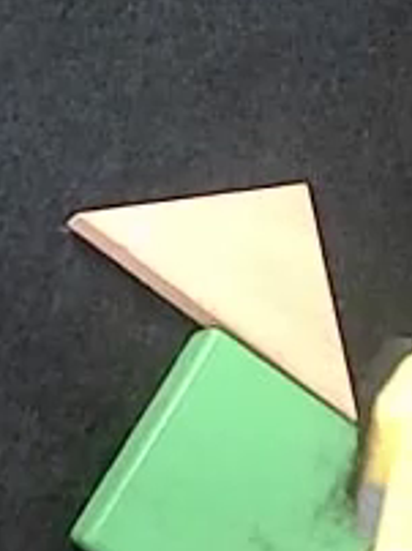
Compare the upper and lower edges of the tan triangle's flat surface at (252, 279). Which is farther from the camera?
upper
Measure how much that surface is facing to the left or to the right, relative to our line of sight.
right by 22°
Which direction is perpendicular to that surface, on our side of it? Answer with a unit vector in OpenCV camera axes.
x=0.35, y=-0.13, z=-0.93
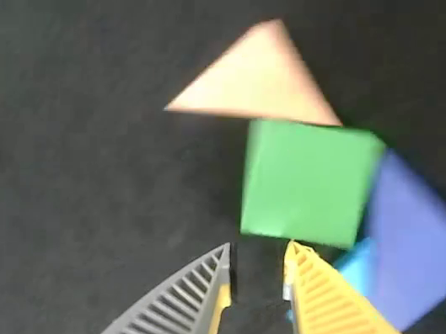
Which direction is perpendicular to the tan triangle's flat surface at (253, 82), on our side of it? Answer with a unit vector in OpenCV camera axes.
x=-0.19, y=0.23, z=-0.95
